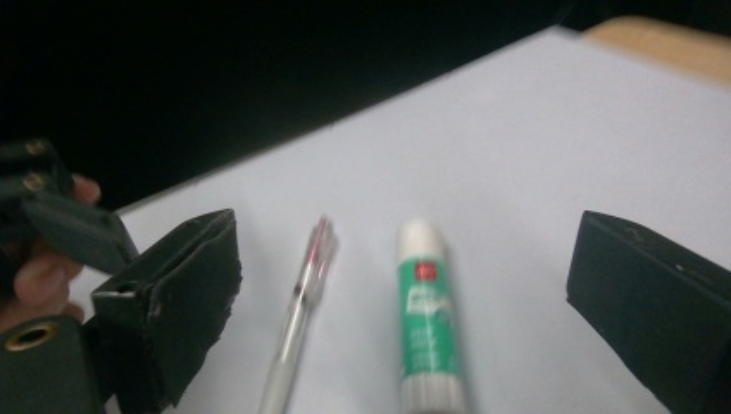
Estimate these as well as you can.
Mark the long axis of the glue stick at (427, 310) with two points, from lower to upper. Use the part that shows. (437, 413) and (417, 219)
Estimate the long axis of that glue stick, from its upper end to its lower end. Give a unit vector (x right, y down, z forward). x=-0.02, y=0.73, z=-0.68
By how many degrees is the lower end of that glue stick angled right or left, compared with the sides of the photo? Right by 6 degrees.
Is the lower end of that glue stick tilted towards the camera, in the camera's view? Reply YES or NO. YES
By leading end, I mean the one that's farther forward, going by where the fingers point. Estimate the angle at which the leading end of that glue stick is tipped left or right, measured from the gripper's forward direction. Right by 1 degree.
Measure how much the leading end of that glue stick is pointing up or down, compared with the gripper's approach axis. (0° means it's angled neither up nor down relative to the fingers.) Up by 29 degrees.
